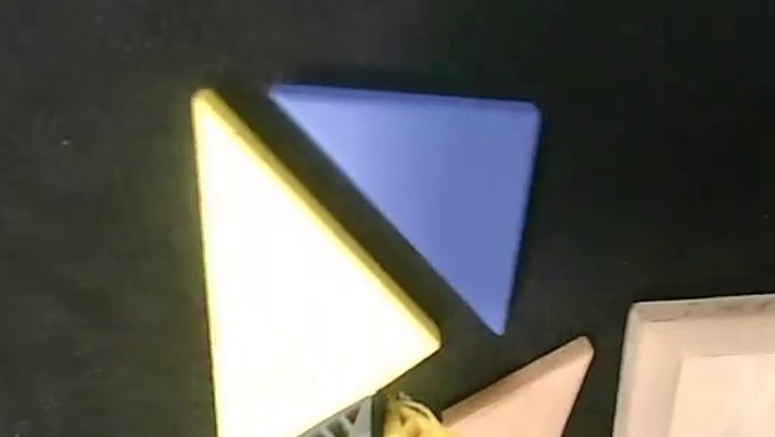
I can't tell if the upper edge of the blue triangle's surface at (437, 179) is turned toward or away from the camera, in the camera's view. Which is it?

Toward.

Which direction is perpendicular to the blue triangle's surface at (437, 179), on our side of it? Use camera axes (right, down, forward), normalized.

(-0.04, 0.39, -0.92)

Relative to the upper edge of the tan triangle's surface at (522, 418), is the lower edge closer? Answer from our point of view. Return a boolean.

False

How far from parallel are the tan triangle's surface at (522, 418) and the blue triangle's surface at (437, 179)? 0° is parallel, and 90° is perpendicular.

2°.

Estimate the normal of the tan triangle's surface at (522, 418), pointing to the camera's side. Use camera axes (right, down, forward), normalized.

(0.00, 0.40, -0.92)

